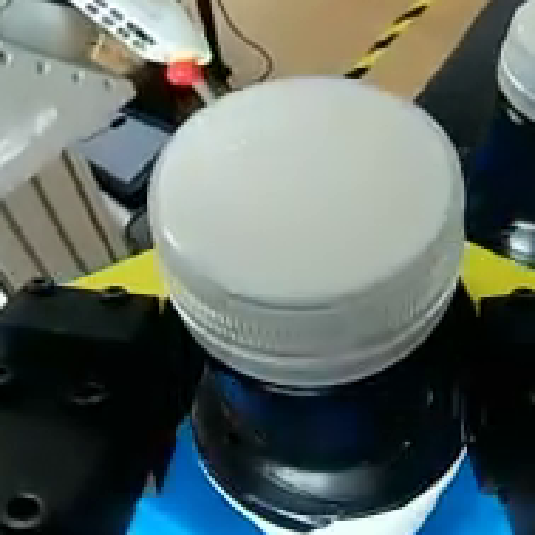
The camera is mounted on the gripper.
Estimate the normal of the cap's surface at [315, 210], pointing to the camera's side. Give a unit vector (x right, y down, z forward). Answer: x=-0.14, y=-0.40, z=-0.91
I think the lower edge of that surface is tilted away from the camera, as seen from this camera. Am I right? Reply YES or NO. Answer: NO
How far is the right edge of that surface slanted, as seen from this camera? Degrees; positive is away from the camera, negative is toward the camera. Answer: -5
